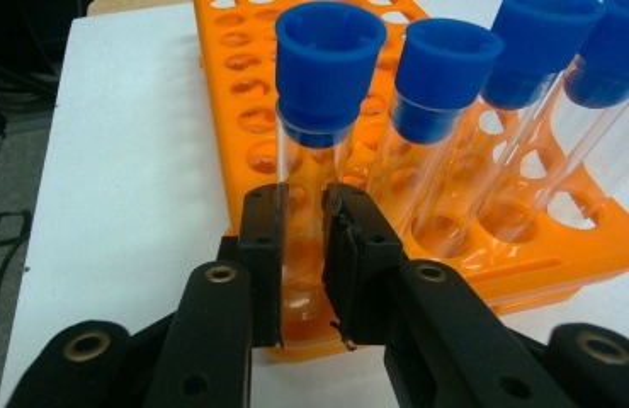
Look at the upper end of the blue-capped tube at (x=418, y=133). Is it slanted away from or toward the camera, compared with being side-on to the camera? Toward
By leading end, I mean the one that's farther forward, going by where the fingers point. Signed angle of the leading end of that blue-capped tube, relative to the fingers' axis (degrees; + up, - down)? -51
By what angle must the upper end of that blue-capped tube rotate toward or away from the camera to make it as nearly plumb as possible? Turn it away from the camera by 4 degrees
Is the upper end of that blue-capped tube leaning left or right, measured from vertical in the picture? Right
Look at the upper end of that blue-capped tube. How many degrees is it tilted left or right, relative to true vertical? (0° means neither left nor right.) Right by 1 degree
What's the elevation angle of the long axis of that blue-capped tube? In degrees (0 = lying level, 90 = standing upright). 86 degrees
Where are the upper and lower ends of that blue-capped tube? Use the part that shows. (x=461, y=21) and (x=381, y=228)
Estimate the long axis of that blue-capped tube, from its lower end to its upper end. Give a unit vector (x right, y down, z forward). x=0.05, y=-0.56, z=-0.83
